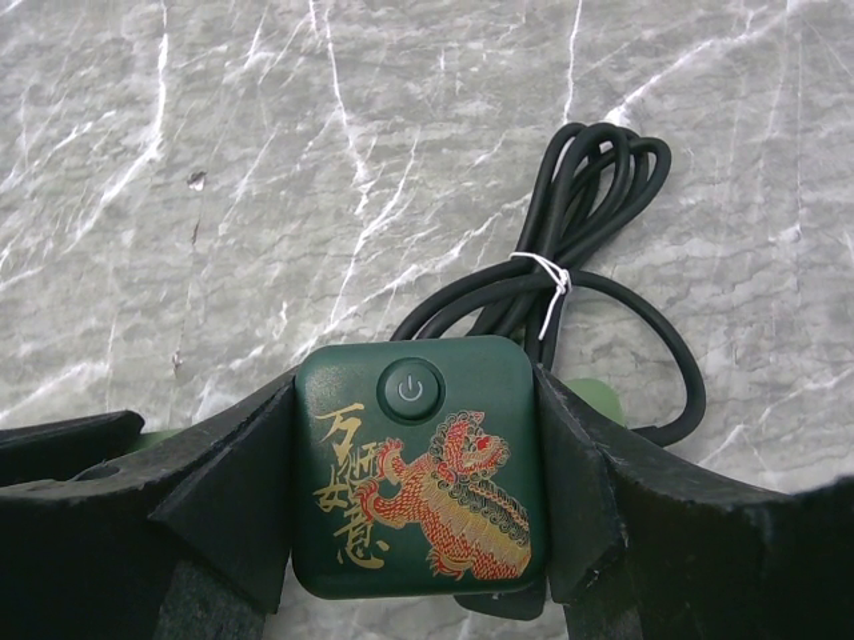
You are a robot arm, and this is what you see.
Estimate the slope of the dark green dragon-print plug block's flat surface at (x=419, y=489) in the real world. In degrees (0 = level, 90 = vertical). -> 6°
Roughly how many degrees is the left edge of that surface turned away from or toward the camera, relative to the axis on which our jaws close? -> 0°
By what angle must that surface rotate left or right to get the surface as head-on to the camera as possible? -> turn it 3° right
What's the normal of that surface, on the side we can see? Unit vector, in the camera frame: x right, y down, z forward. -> [-0.04, -0.26, -0.97]
